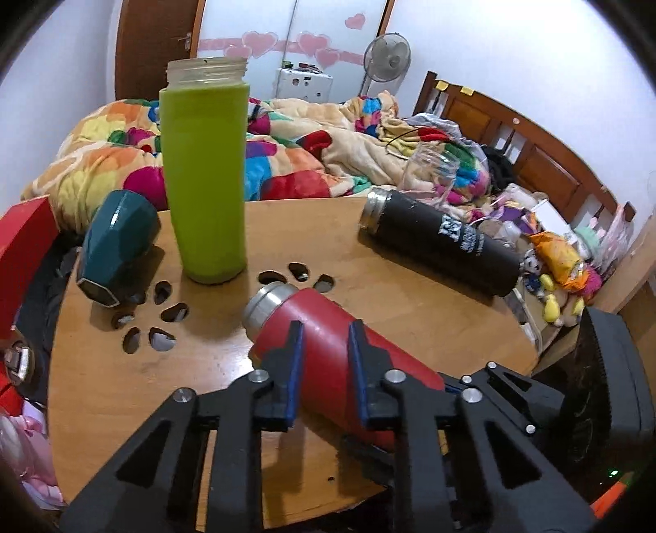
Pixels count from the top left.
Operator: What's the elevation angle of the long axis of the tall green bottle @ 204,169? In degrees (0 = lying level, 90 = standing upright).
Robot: 88°.
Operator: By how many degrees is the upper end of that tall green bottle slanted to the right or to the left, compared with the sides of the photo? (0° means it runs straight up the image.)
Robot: 1° to the left.
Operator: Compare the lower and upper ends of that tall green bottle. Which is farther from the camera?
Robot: The lower end.
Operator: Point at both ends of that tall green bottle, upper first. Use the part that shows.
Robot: 211,57 and 216,283
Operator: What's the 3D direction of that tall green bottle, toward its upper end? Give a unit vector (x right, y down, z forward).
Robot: x=0.21, y=-0.70, z=-0.68
